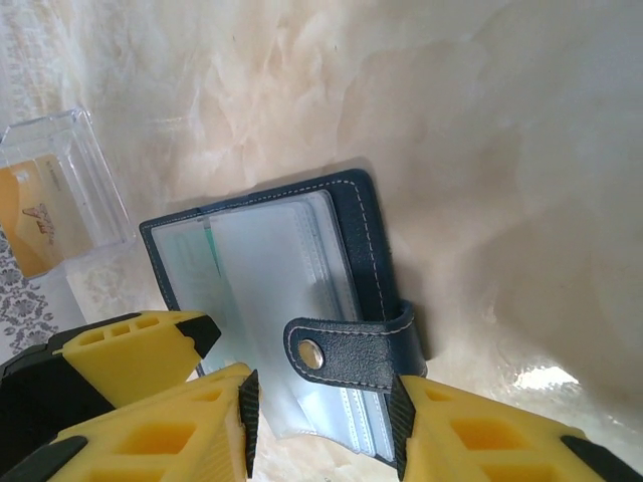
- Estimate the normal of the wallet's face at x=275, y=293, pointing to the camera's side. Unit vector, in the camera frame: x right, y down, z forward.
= x=-0.69, y=0.29, z=-0.67
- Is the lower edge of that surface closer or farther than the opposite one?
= Farther
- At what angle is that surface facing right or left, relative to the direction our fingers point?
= 43 degrees left
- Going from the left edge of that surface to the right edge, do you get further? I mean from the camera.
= No
